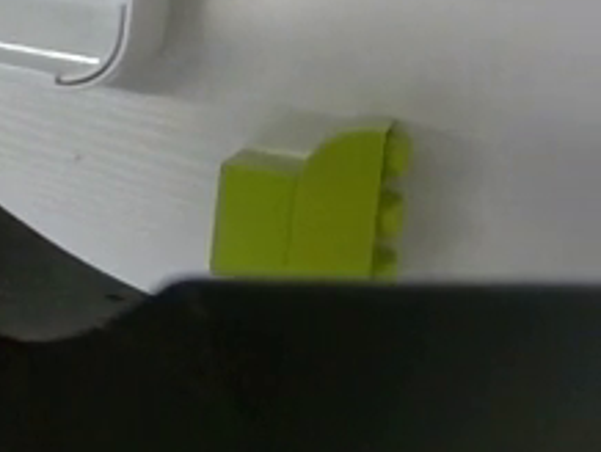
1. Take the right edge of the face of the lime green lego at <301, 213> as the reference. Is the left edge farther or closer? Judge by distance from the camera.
farther
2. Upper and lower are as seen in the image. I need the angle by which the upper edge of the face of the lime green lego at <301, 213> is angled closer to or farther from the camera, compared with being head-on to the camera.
closer by 8 deg
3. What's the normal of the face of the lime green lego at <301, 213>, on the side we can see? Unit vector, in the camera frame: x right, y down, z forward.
(-0.16, 0.14, -0.98)
